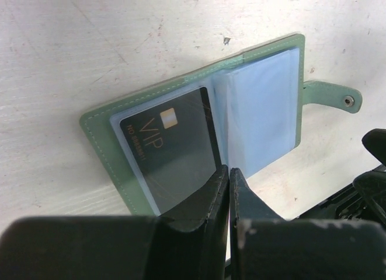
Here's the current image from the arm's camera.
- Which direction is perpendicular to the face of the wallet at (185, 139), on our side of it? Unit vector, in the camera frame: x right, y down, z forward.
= (0.43, 0.40, -0.81)
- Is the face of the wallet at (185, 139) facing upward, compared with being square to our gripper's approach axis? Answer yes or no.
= Yes
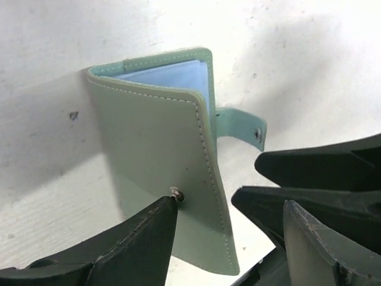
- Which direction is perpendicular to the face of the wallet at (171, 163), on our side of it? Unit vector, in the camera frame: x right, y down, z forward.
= (-0.64, 0.42, -0.64)
